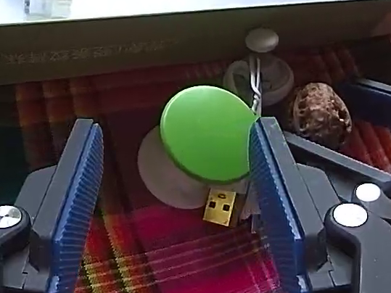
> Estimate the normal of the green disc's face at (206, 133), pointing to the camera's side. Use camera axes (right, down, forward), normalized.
[0.25, -0.38, -0.89]
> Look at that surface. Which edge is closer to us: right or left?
the left edge
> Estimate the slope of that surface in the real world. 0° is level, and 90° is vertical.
4°
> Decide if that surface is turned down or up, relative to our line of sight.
up
